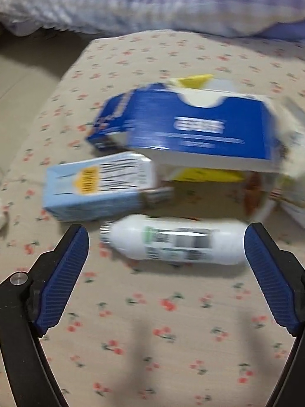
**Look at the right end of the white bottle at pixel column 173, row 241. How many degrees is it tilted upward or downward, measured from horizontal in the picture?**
Down by 4°.

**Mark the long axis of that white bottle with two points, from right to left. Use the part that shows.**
column 248, row 244 and column 99, row 234

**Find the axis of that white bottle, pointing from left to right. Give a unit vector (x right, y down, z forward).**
[0.98, 0.06, -0.20]

